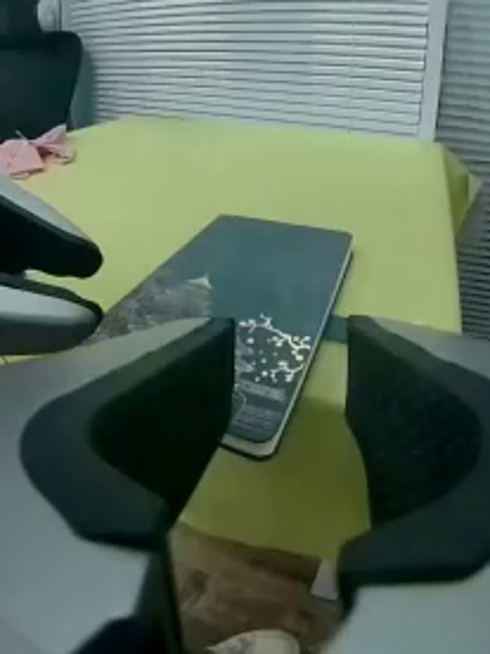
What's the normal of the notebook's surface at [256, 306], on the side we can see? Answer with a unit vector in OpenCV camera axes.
[-0.09, -0.70, -0.71]
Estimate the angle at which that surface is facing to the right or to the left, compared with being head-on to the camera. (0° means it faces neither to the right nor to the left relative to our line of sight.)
to the left by 6 deg
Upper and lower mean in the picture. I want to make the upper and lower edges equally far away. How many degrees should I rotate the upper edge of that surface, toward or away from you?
turn it toward me by 48 deg
